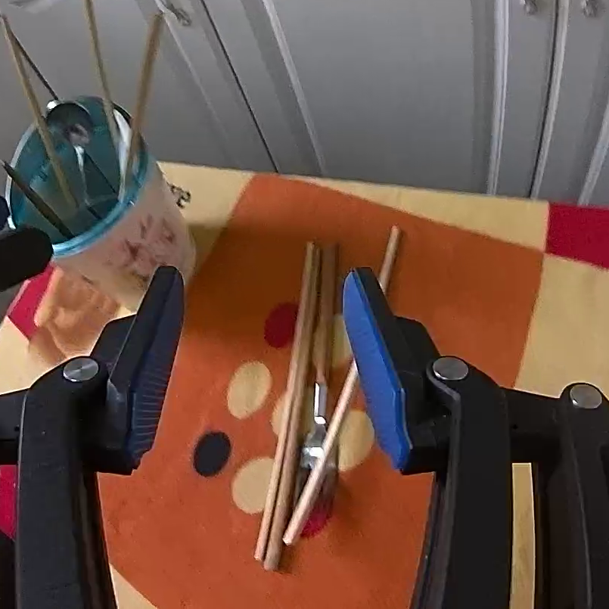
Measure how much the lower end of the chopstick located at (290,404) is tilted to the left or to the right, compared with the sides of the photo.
10 deg to the left
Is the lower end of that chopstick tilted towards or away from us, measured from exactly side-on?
Towards us
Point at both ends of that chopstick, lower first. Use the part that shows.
(260,561) and (314,242)
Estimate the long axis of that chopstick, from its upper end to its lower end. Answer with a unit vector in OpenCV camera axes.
x=-0.13, y=0.91, z=-0.38
